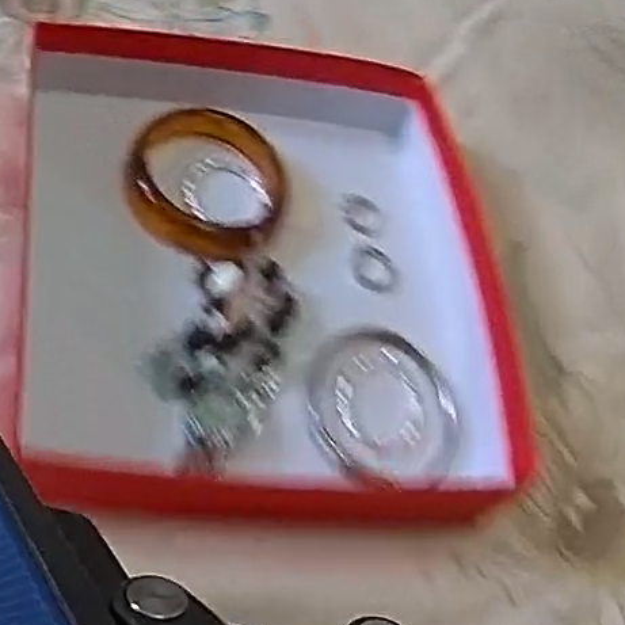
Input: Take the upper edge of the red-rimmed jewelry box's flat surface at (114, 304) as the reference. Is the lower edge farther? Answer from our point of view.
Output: no
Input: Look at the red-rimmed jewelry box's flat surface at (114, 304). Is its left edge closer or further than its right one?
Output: closer
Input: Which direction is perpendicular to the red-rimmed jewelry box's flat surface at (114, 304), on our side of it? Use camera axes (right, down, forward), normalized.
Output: [0.39, -0.54, -0.75]
